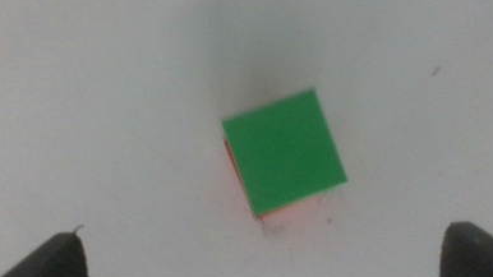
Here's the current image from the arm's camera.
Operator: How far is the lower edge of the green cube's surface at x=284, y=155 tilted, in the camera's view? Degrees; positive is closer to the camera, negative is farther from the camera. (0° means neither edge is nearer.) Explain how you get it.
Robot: Normal (right, down, forward): x=-0.01, y=-0.09, z=-1.00
Result: 3
